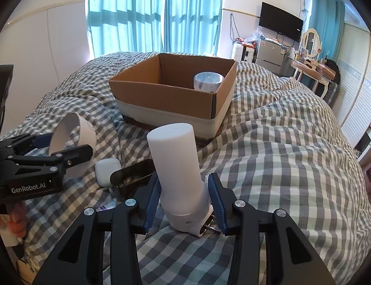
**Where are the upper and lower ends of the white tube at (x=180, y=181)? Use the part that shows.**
(x=167, y=124) and (x=195, y=237)

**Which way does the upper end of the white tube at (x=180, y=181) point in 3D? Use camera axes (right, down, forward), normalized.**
[-0.20, -0.95, -0.26]

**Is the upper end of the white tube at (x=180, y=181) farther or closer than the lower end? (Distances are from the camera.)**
Closer.

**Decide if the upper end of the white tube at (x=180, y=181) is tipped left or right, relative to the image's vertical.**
Left.

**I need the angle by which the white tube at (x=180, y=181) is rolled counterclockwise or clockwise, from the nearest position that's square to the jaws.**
11° counterclockwise.

